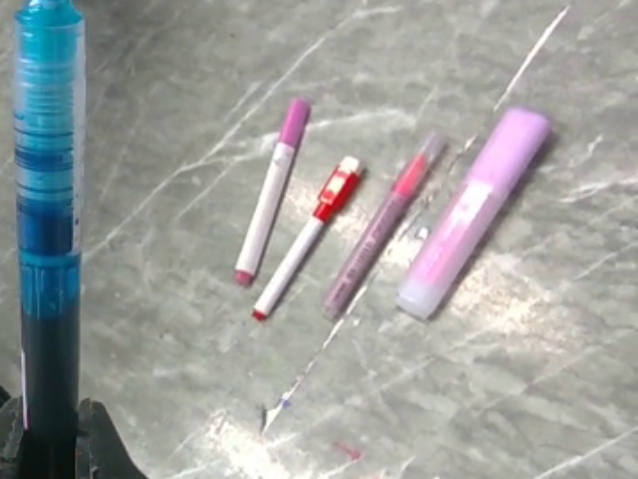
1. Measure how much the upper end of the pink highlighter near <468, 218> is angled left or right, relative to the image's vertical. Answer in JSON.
{"direction": "right", "degrees": 33}
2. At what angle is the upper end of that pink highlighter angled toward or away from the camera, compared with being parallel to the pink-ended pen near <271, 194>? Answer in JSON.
{"direction": "toward", "degrees": 8}
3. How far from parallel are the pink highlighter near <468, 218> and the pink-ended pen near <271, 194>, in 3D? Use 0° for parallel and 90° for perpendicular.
16°
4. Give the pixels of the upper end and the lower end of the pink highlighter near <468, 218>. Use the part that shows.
<535, 113> and <407, 312>
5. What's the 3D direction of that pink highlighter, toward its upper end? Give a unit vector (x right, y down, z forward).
(0.49, -0.87, 0.04)
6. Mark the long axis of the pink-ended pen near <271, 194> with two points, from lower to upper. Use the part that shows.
<241, 285> and <302, 99>
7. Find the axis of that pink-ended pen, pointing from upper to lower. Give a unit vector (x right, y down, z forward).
(-0.28, 0.94, -0.22)
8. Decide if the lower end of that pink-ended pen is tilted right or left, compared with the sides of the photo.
left
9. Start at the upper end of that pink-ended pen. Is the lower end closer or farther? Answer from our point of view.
closer
